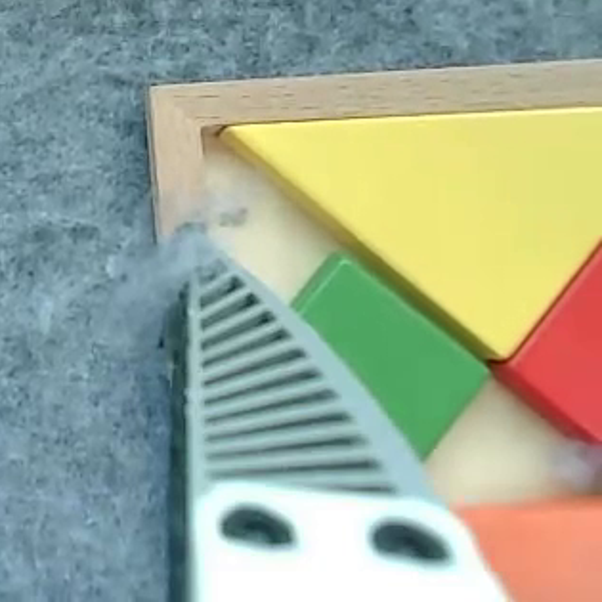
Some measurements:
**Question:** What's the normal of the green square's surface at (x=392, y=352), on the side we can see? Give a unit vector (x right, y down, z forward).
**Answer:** x=0.29, y=-0.05, z=-0.96

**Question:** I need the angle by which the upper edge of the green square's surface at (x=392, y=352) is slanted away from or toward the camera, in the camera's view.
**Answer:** 0 degrees

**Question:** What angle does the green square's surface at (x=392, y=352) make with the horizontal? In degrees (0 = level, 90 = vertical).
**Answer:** 1 degree

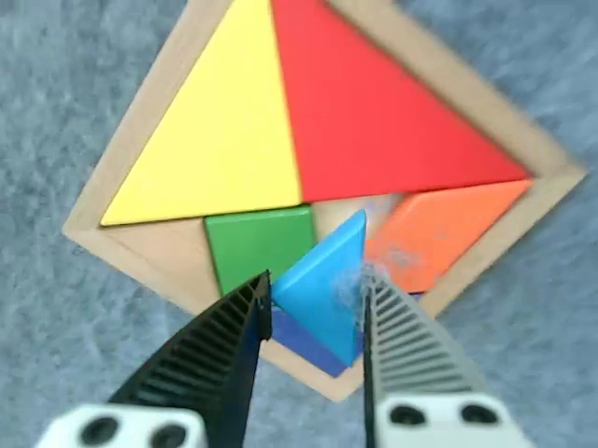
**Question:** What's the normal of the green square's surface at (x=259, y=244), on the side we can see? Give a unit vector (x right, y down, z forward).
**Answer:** x=-0.06, y=0.41, z=-0.91

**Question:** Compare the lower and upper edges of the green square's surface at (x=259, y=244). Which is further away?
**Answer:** lower

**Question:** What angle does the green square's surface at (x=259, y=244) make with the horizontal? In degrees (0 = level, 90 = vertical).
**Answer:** 2 degrees

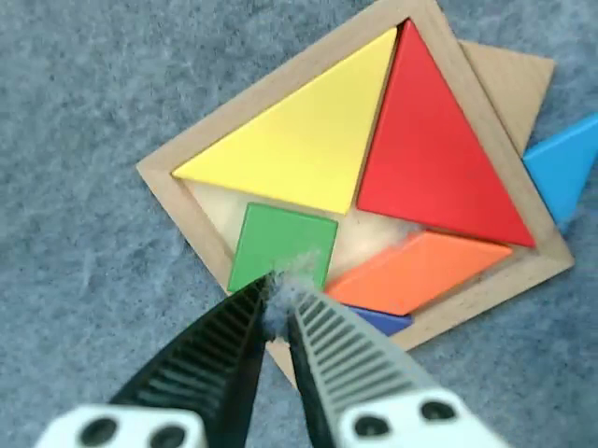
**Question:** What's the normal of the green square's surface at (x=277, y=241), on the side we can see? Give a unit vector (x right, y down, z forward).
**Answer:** x=-0.05, y=0.21, z=-0.98

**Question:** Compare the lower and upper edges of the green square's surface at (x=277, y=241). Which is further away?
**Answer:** lower

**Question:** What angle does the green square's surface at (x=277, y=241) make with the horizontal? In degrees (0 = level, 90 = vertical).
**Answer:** 2 degrees

